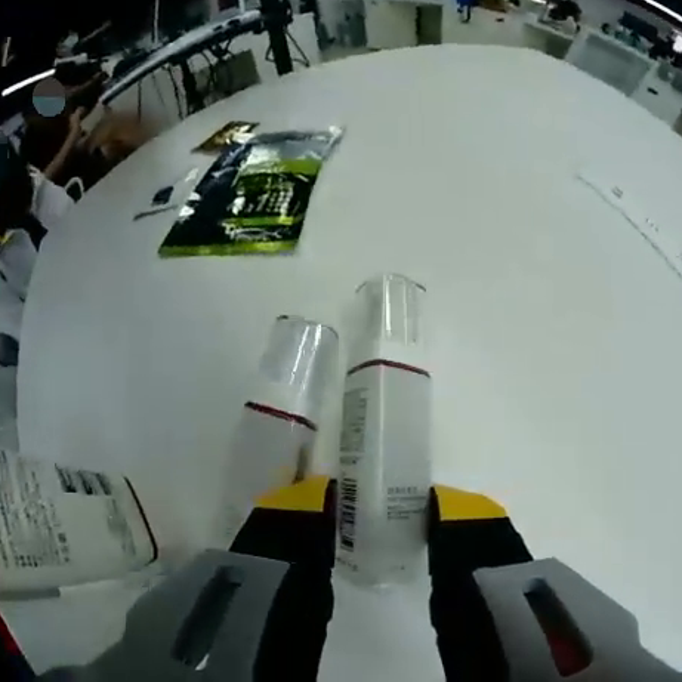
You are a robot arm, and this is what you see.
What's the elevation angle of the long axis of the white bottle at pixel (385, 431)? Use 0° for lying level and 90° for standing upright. 2°.
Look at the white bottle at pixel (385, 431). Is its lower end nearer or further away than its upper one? Nearer.
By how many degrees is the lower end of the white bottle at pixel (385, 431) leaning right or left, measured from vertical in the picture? Left by 1°.
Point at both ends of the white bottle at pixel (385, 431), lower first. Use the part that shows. (381, 584) and (388, 275)
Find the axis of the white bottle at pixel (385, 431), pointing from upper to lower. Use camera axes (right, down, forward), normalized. (-0.08, 0.90, -0.42)
